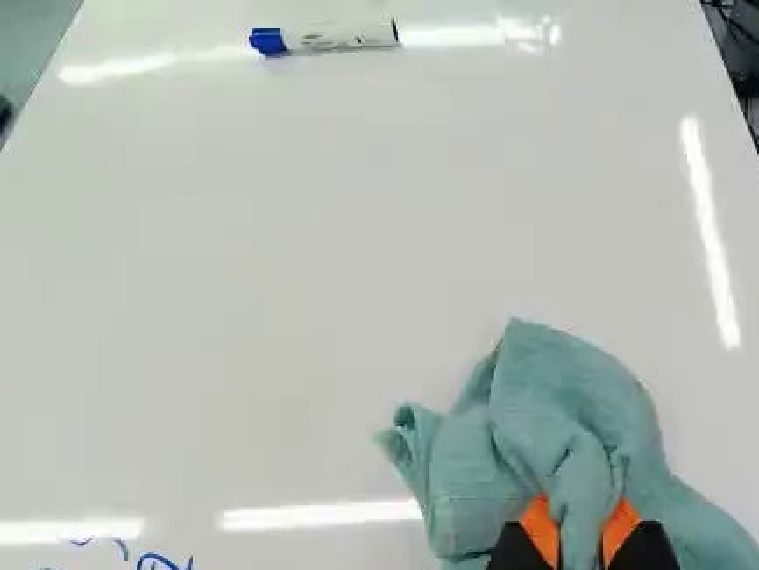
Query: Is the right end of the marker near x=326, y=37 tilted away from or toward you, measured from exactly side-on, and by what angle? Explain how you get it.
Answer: Ends: right x=397, y=33; left x=250, y=44
Axis, left to right (right, down, forward): x=0.95, y=-0.15, z=-0.26
Result: 14 degrees toward
